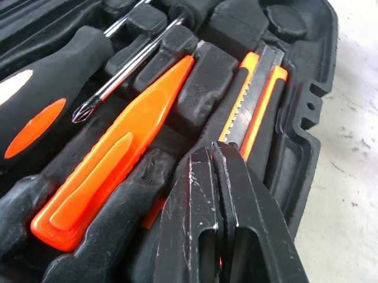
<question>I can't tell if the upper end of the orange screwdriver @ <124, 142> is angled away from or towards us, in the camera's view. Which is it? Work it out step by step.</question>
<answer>Ends: upper <191, 56>; lower <47, 243>
Axis, lower to upper (right, down, forward): x=0.47, y=-0.76, z=0.44
Result: away from us</answer>
